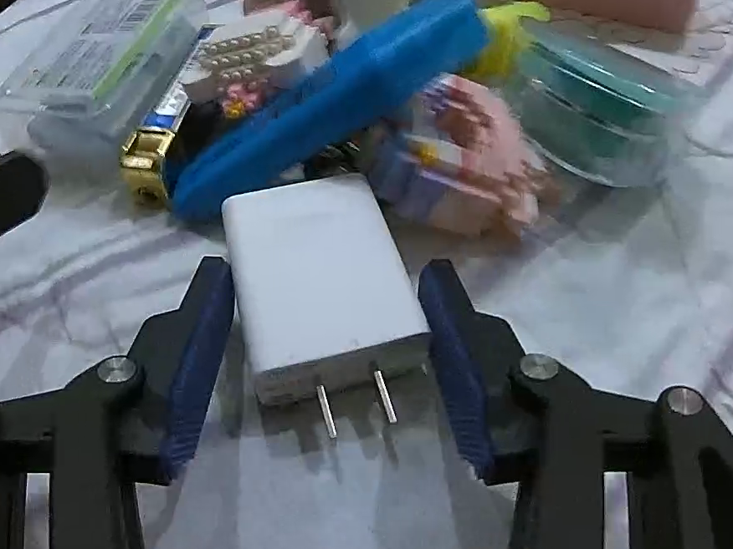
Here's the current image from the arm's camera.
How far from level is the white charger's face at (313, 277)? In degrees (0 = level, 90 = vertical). 3 degrees.
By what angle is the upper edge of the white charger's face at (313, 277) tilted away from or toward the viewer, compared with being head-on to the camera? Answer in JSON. {"direction": "away", "degrees": 31}
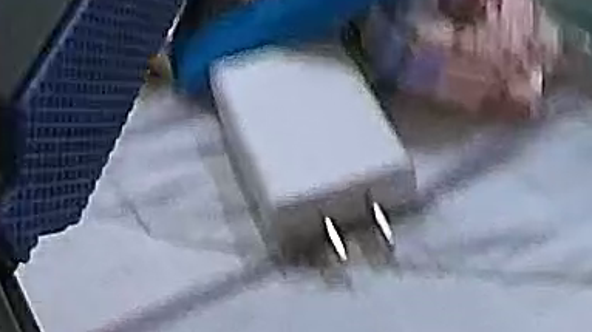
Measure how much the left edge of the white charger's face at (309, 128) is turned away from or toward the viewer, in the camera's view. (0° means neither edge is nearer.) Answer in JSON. {"direction": "away", "degrees": 6}
